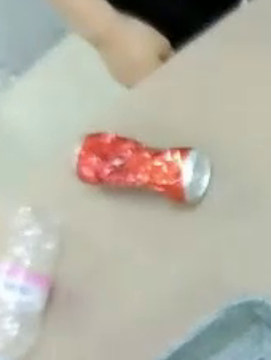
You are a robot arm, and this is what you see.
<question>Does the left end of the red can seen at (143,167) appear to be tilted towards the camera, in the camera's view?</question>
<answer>no</answer>
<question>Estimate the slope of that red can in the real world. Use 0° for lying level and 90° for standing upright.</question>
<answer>1°</answer>
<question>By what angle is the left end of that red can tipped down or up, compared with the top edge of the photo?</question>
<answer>up by 11°</answer>
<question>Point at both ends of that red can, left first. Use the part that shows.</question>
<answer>(77,154) and (210,180)</answer>
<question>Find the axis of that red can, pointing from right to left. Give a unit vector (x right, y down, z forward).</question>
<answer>x=-0.86, y=-0.18, z=0.49</answer>
